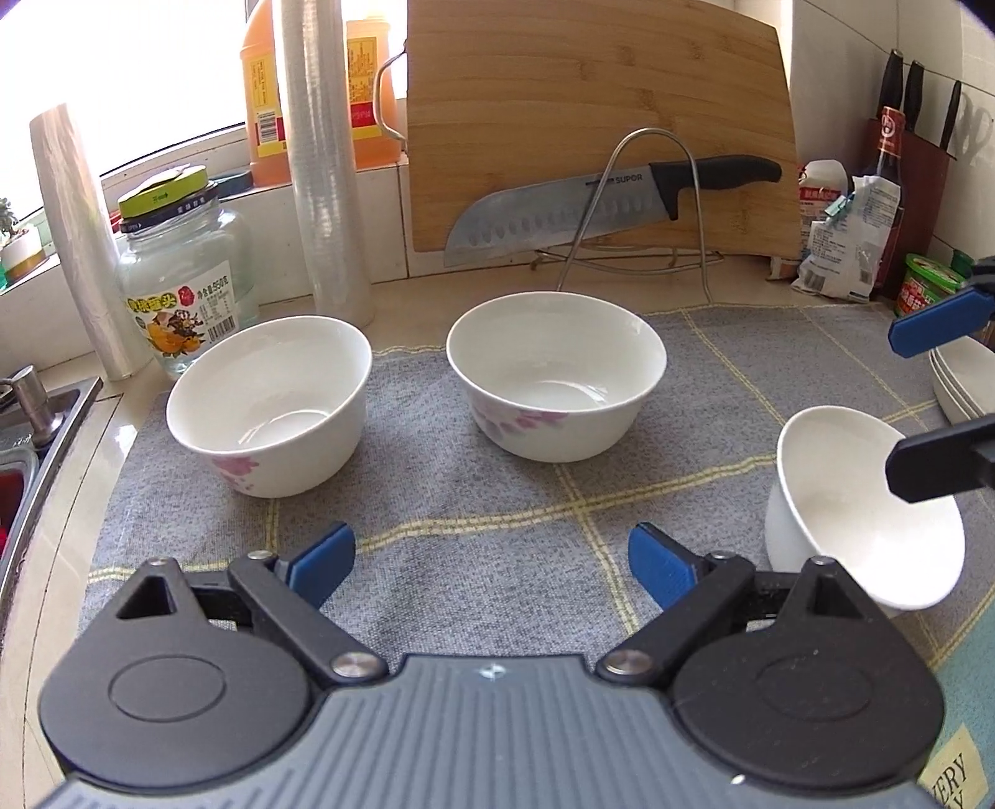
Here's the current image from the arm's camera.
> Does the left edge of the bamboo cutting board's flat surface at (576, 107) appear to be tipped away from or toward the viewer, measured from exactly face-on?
Toward the viewer
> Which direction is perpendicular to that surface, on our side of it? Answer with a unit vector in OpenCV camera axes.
[0.13, 0.30, -0.95]
